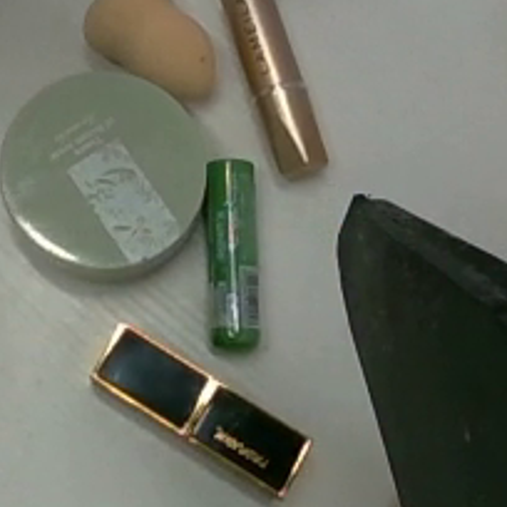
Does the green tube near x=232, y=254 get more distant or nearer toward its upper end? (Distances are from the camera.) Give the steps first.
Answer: Ends: upper x=230, y=160; lower x=234, y=351
Axis, lower to upper (right, down, forward): [-0.01, -0.98, 0.19]
Result: more distant
